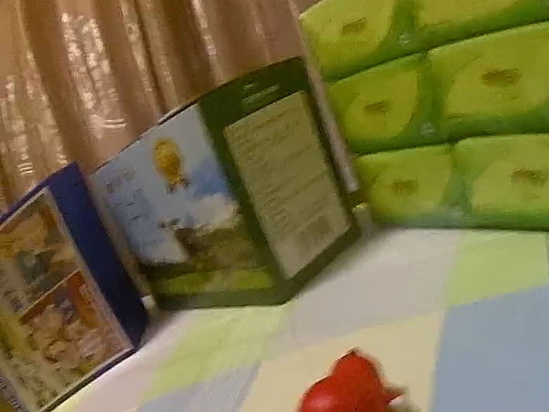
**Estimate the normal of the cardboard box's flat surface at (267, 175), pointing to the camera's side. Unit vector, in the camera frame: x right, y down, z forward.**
x=0.60, y=-0.10, z=-0.79

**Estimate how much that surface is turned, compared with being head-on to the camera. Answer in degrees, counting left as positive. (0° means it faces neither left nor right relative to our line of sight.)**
-37

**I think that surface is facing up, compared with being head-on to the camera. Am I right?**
Yes

